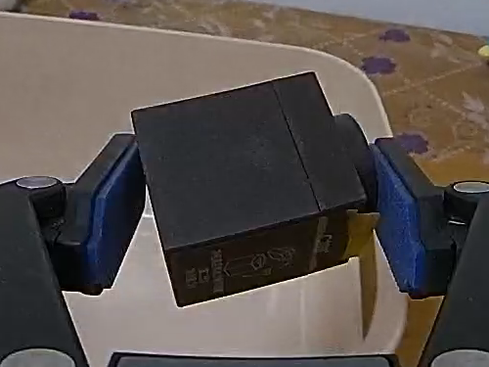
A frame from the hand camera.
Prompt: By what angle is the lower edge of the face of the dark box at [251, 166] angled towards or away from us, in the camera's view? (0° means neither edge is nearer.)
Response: 33 degrees towards us.

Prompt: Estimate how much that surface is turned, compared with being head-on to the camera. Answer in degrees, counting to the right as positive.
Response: 0

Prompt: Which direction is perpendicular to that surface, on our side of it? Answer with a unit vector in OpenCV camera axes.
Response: (0.00, -0.53, -0.85)

